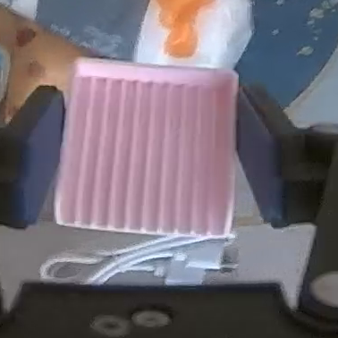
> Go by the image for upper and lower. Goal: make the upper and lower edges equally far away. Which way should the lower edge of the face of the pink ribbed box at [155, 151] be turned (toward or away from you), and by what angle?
turn it away from me by 13°
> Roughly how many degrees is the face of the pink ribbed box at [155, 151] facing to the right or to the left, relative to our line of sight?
0°
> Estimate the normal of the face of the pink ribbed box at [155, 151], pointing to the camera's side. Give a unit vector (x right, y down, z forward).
x=0.02, y=-0.21, z=-0.98
